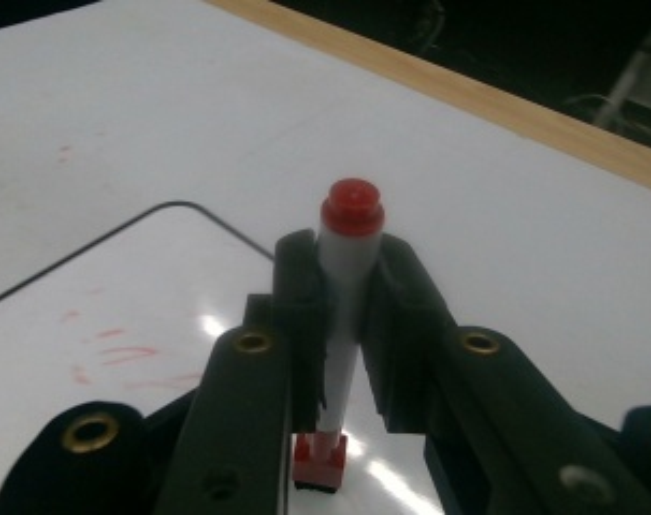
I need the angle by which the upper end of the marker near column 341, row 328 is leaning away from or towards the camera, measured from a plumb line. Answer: Away from the camera by 15°
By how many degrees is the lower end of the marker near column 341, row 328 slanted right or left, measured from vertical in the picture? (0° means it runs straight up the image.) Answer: Left by 6°
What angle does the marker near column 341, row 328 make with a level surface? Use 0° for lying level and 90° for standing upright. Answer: 74°
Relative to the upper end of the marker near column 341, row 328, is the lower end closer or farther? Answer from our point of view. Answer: Farther
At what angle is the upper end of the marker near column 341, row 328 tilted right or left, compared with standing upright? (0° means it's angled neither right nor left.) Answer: Left by 6°
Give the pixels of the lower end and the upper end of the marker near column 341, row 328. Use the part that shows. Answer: column 324, row 490 and column 357, row 179
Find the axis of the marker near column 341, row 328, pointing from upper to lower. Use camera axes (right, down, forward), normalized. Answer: (-0.06, 0.86, 0.51)
